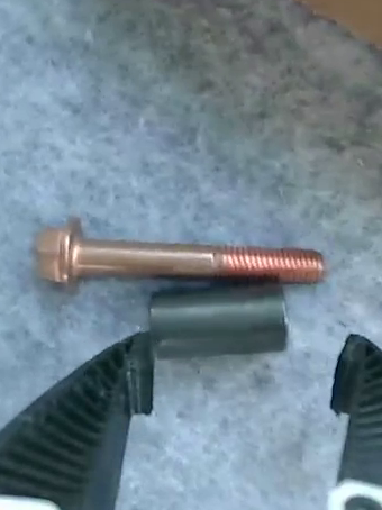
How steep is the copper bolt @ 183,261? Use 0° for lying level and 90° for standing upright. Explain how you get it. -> Ends: left 34,253; right 325,269
Axis, right to left (right, down, forward): (-1.00, -0.06, 0.04)
Up: (-0.10, 0.01, -1.00)
Result: 3 degrees
